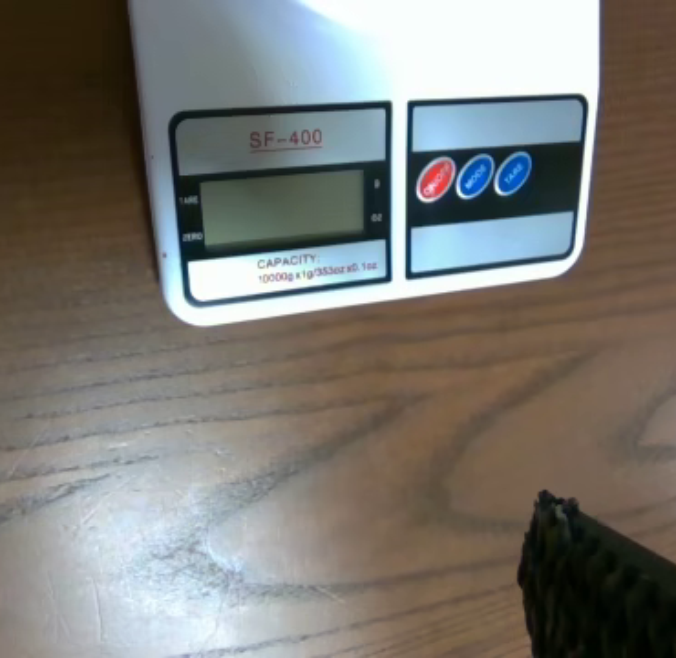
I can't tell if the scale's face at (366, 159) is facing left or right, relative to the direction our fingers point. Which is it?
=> right
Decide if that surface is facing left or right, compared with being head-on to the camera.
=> right
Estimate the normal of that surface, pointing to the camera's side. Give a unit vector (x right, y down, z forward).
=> [0.40, 0.26, -0.88]
